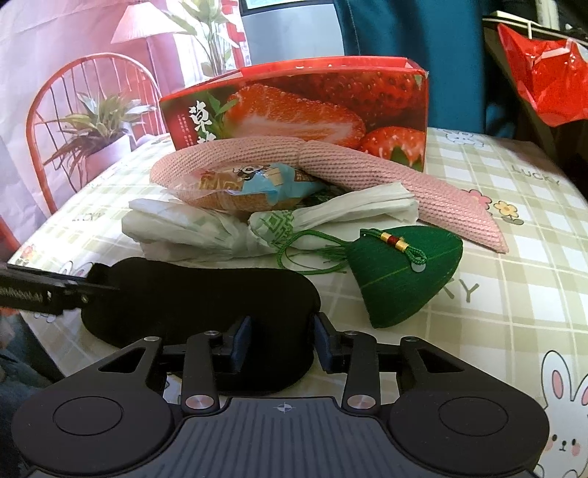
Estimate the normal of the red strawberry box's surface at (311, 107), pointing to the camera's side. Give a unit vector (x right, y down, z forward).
(-0.32, 0.64, -0.69)
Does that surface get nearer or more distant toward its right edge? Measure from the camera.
nearer
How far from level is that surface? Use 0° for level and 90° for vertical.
90°
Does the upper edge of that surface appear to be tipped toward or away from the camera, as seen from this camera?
toward
